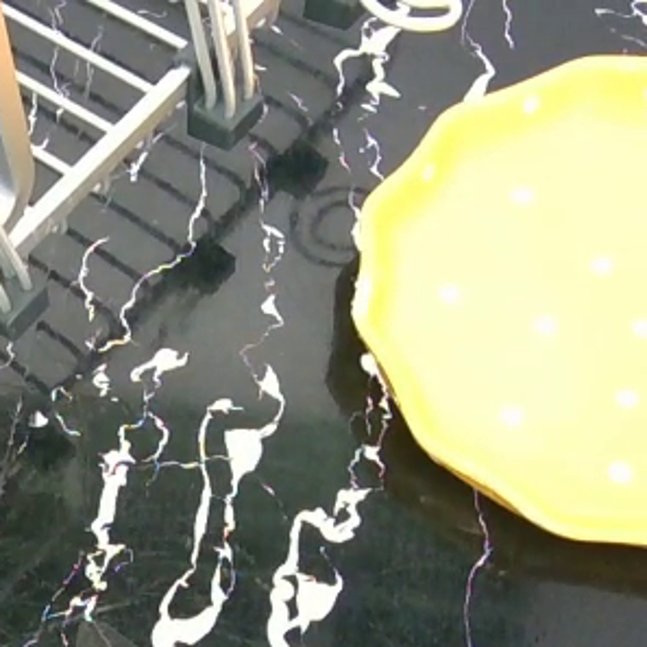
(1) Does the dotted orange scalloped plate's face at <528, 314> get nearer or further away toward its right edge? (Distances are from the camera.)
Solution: further away
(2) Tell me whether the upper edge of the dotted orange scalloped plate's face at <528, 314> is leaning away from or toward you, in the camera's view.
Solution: away from me
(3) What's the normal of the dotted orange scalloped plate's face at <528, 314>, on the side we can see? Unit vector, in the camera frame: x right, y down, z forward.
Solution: [0.17, -0.50, -0.85]
